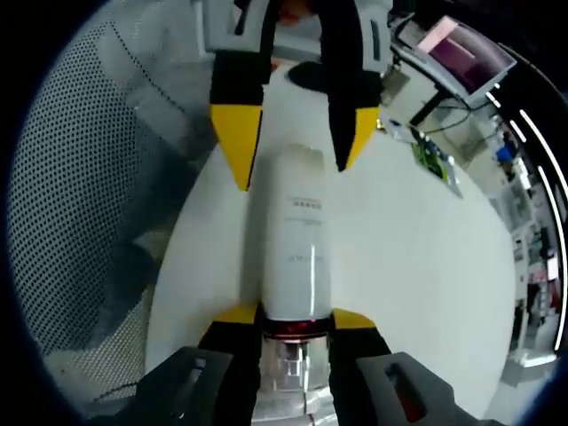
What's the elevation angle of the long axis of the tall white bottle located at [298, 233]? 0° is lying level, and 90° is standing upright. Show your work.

Ends: upper [299, 145]; lower [296, 321]
Axis, lower to upper (right, down, forward): [0.04, -0.93, 0.38]
Up: [0.22, -0.38, -0.90]
Result: 1°

